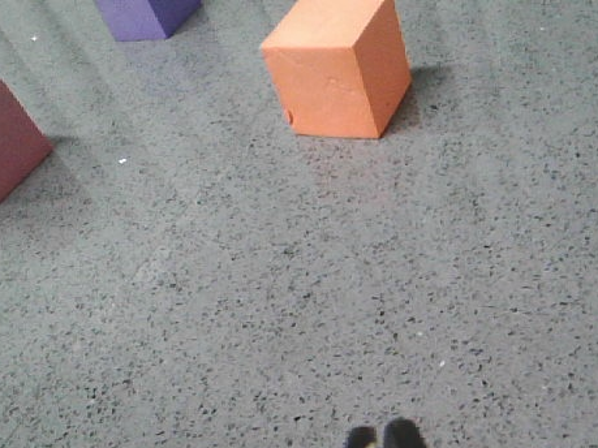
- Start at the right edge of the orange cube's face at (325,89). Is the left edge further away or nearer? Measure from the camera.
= further away
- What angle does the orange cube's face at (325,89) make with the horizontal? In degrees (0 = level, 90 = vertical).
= 88 deg
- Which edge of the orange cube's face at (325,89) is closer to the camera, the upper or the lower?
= upper
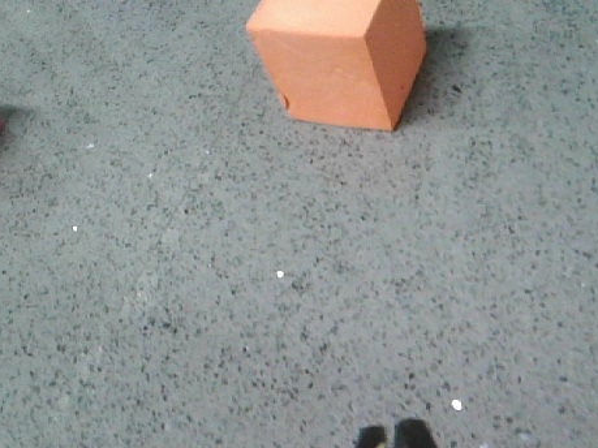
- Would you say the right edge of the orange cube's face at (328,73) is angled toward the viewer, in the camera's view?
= yep
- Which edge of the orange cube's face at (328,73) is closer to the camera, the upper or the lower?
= upper
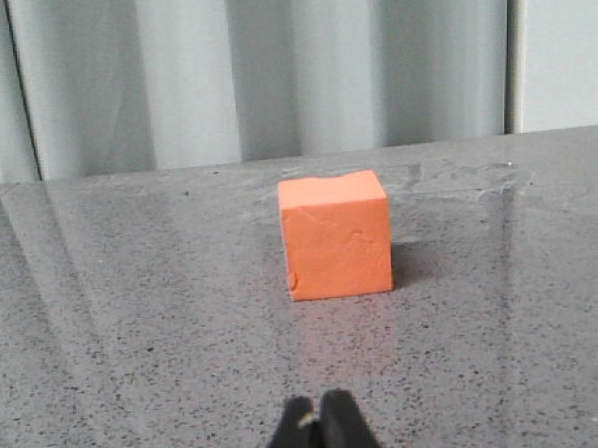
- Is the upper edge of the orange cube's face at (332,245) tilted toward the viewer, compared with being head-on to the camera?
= yep
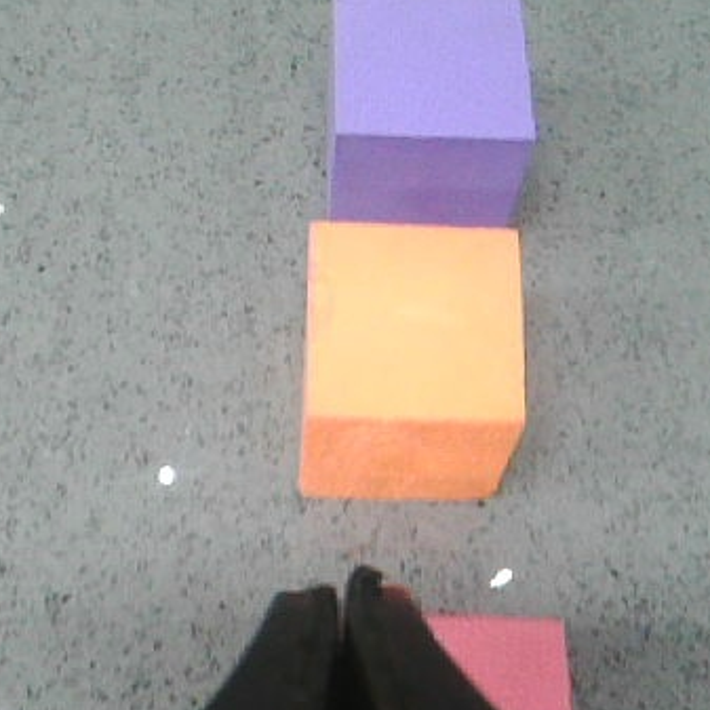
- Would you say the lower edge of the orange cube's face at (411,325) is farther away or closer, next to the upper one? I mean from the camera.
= closer
